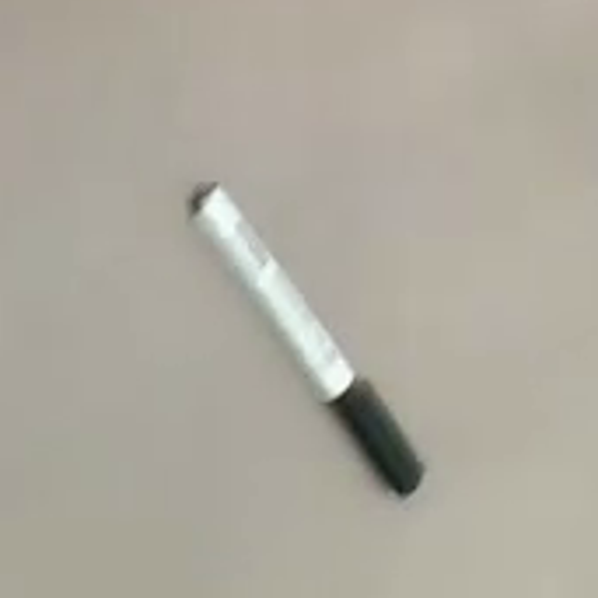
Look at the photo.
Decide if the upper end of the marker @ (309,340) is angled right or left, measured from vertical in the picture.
Left.
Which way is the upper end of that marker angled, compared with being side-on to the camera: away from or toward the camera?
Toward.
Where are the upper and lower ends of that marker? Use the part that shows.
(198,193) and (415,491)
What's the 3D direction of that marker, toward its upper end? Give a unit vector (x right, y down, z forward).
x=-0.58, y=-0.77, z=-0.26
